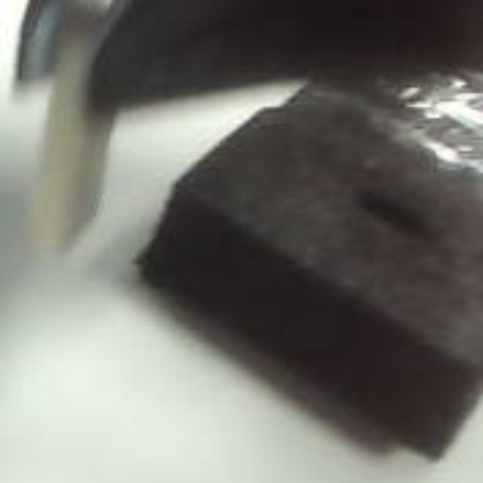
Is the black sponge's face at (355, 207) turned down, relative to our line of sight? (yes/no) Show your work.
Normal (right, down, forward): (0.34, -0.64, -0.69)
Result: No
